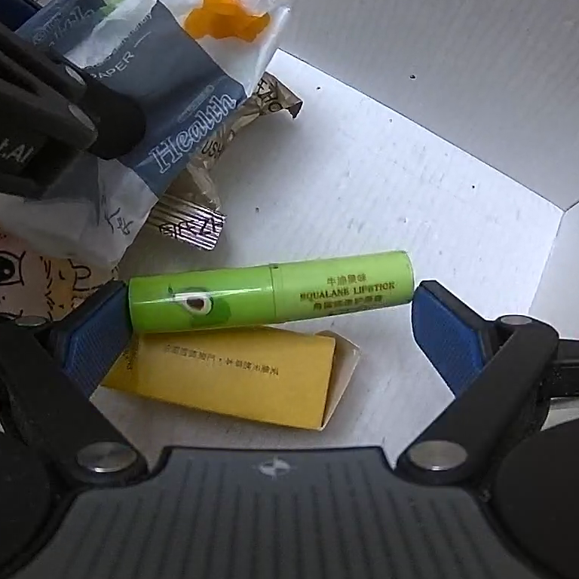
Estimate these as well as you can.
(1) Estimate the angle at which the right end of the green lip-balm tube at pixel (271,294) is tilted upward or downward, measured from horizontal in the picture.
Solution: 7° up
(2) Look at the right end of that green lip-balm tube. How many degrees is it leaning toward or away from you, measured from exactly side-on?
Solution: 3° away
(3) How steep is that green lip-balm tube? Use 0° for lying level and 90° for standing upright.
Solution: 5°
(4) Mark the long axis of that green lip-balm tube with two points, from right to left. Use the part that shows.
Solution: (413,274) and (129,309)
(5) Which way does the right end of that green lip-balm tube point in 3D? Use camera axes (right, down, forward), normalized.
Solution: x=0.99, y=-0.13, z=0.08
